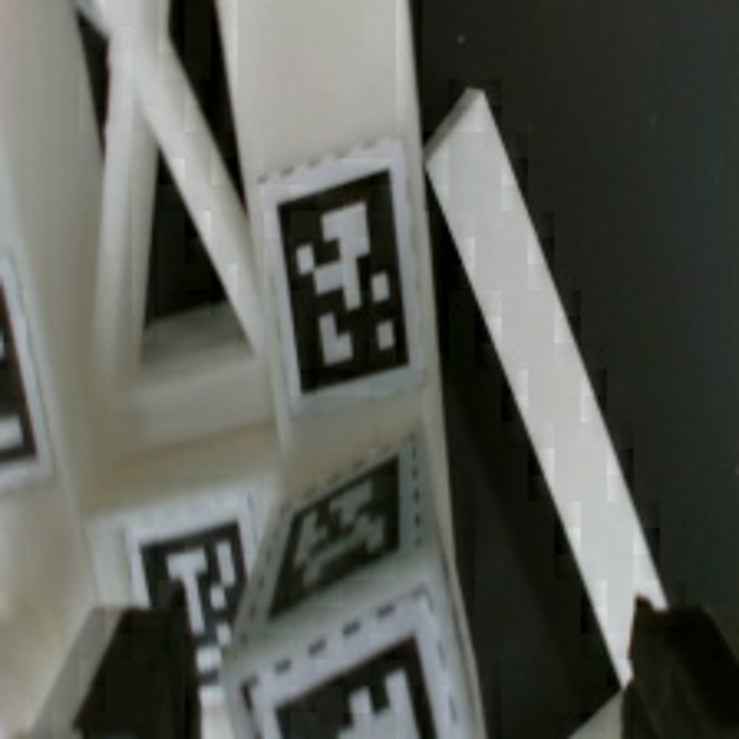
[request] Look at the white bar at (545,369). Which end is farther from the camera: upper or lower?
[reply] Lower.
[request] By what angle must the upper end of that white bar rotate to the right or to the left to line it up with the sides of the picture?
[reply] Turn it right by 20°.
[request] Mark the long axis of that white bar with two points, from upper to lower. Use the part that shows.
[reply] (451,112) and (652,659)
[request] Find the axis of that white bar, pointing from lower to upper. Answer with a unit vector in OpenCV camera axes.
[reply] x=-0.59, y=-0.77, z=-0.24
